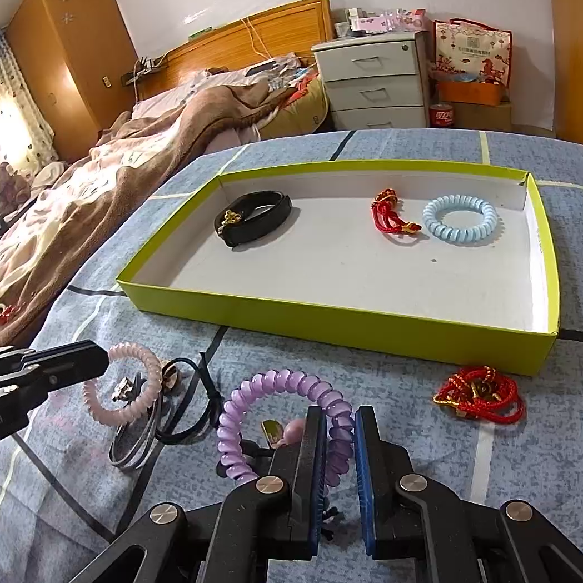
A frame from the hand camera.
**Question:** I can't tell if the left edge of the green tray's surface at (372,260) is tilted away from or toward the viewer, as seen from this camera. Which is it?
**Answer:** away from the viewer

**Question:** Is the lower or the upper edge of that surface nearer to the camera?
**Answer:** the lower edge

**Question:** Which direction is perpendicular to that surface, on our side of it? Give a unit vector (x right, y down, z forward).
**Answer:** [-0.30, -0.68, -0.67]

